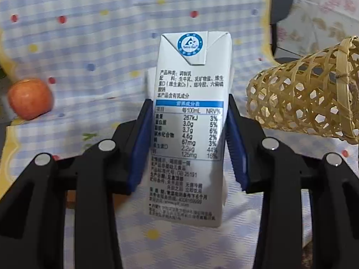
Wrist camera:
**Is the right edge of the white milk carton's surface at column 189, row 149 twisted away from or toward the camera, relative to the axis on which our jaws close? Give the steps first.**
Normal (right, down, forward): [-0.28, 0.06, -0.96]
Line between the fingertips: [1.00, 0.01, -0.02]
Result: toward

